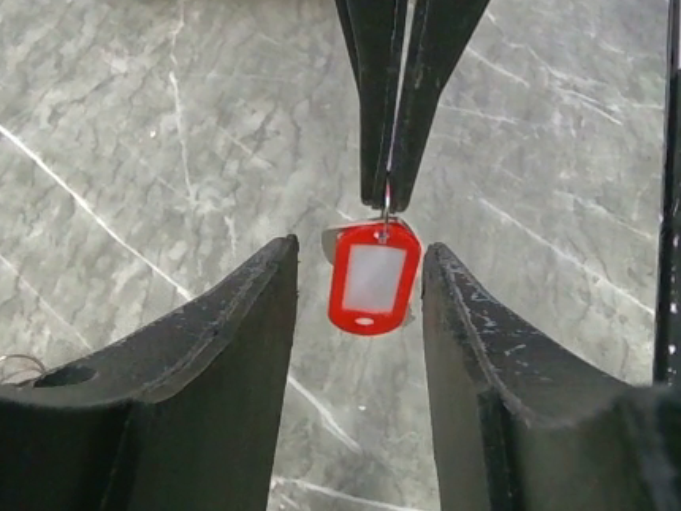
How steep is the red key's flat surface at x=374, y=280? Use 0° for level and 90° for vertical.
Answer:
74 degrees.
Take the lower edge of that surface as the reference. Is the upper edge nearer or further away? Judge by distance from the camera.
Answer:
Nearer.
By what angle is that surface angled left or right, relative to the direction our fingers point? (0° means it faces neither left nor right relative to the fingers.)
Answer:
1 degree left.
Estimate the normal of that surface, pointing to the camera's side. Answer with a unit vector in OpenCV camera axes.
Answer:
(-0.08, 0.63, -0.78)
